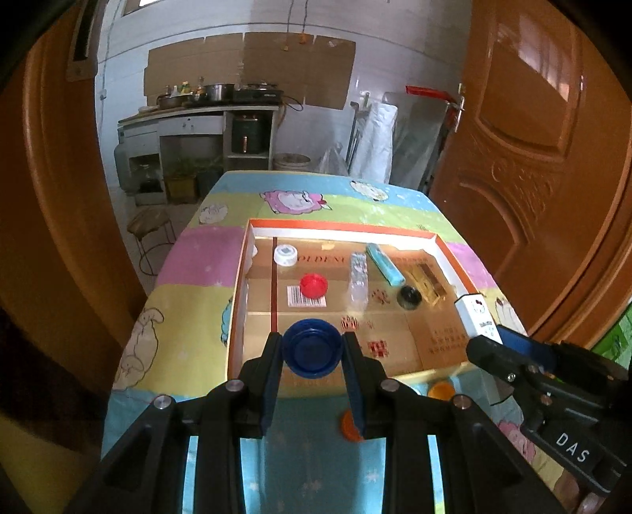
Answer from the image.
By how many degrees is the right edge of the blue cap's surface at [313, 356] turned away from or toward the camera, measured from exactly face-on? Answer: 0°
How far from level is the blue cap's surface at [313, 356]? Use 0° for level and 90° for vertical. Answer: 26°
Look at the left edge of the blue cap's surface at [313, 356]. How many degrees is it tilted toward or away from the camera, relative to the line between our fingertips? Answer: away by 1°
